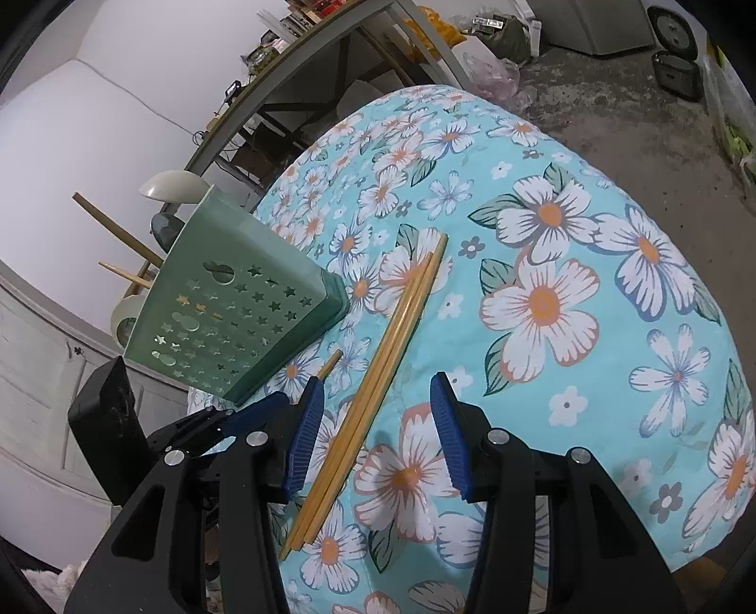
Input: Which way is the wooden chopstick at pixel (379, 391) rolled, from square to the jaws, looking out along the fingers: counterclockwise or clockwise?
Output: CW
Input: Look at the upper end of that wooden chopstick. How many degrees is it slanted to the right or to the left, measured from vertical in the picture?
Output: 24 deg right
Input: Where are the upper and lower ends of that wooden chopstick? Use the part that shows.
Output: (445, 234) and (306, 542)
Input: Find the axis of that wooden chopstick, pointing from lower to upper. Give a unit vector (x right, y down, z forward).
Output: x=0.40, y=-0.89, z=0.21
